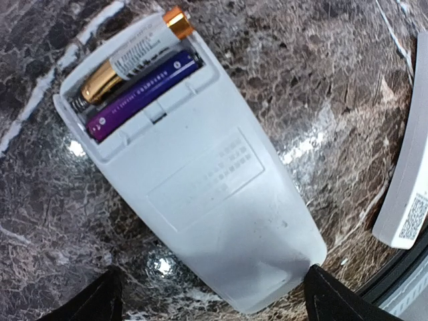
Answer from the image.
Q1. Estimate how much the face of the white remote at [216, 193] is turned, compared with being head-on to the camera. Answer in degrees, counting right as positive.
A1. 11

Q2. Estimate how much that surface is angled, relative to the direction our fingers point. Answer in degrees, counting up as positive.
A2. 13

